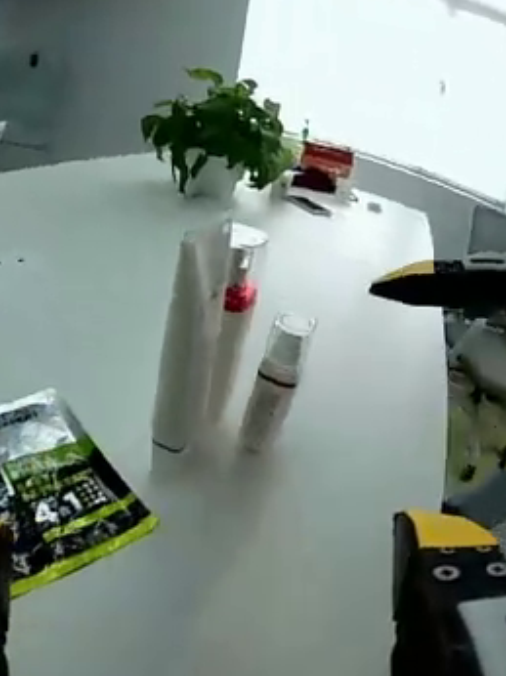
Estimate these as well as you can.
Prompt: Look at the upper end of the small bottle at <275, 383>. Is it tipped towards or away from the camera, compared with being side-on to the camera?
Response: towards

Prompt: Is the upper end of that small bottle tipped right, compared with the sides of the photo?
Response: yes

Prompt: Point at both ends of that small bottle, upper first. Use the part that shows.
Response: <298, 314> and <250, 451>

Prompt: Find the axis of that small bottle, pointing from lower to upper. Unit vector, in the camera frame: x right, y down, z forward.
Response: x=0.24, y=-0.85, z=-0.46

